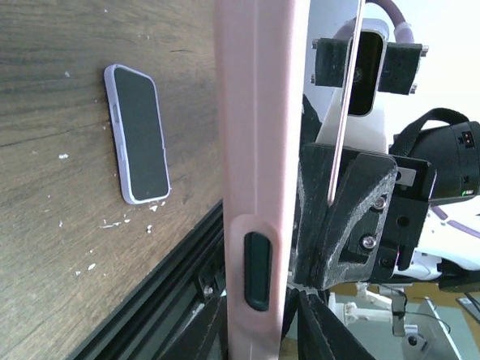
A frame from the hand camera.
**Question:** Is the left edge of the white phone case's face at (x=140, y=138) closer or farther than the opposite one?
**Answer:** closer

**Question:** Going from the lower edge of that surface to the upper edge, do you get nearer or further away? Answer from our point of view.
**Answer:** further away

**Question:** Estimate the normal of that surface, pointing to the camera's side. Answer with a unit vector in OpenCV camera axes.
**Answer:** x=0.92, y=-0.10, z=-0.38

